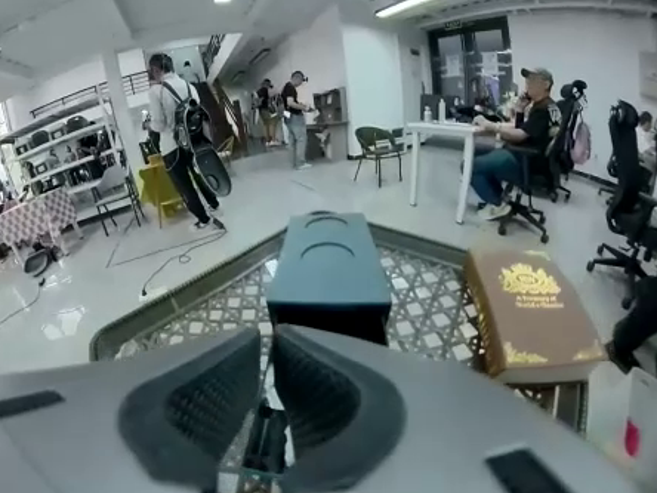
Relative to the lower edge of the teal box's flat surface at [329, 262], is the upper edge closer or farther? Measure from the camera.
farther

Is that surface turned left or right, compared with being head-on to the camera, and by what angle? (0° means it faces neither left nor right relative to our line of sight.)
left by 1°

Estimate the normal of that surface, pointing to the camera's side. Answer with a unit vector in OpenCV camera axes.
(-0.02, -0.83, -0.56)

